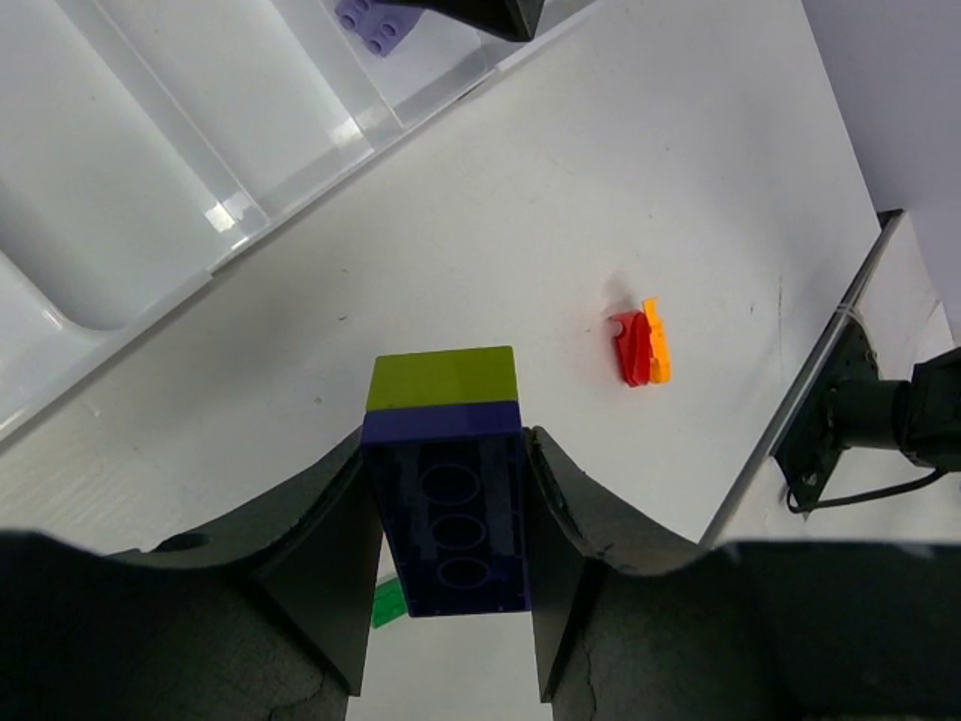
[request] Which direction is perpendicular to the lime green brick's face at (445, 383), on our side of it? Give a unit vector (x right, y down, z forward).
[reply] x=-0.06, y=-0.81, z=-0.59
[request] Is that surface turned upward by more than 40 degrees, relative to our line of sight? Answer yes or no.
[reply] Yes.
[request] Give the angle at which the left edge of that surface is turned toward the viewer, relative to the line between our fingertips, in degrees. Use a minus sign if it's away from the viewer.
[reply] -4
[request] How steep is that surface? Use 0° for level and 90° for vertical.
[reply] 62 degrees.
